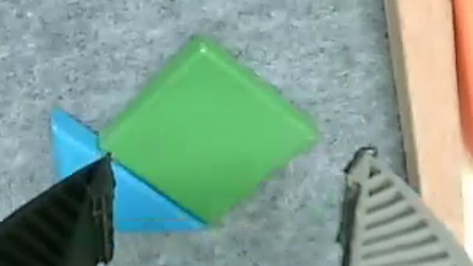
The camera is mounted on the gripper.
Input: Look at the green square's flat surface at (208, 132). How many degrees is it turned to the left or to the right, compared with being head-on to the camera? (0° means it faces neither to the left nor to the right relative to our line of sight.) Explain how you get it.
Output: Normal (right, down, forward): x=0.12, y=0.60, z=-0.79
Result: 6° right
